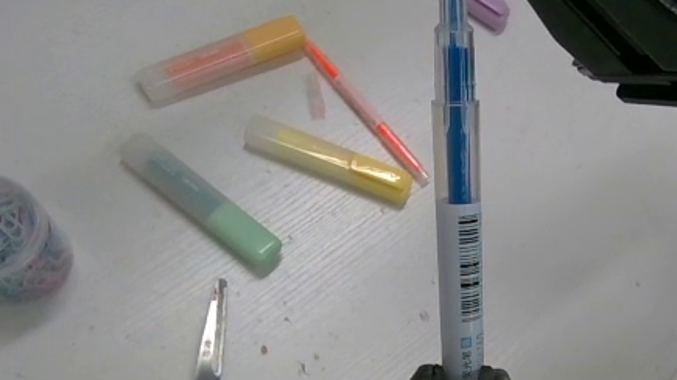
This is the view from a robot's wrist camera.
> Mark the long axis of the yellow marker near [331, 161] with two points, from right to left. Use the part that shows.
[410, 191] and [246, 129]
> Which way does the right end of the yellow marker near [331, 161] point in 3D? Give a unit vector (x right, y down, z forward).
(0.93, 0.33, -0.16)
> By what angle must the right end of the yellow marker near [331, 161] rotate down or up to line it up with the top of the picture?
turn it up by 21°
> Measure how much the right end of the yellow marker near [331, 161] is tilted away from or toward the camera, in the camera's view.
toward by 11°
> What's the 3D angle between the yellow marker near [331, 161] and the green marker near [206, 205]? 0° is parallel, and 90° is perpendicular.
20°
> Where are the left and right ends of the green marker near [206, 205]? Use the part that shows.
[126, 140] and [277, 262]
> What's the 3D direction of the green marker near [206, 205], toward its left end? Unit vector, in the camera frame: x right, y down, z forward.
(-0.75, -0.61, 0.25)
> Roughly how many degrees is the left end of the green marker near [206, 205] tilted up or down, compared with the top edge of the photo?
up by 39°
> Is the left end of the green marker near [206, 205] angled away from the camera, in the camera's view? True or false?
true
